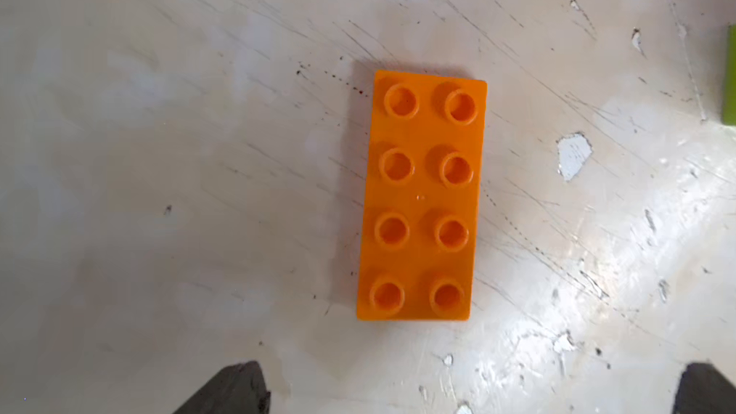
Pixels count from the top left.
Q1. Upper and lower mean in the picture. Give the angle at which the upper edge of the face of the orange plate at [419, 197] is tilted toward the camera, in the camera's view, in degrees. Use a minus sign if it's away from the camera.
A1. 8

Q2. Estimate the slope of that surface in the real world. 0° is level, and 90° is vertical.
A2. 1 degree.

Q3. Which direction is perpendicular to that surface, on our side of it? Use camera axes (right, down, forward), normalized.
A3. (0.00, 0.16, -0.99)

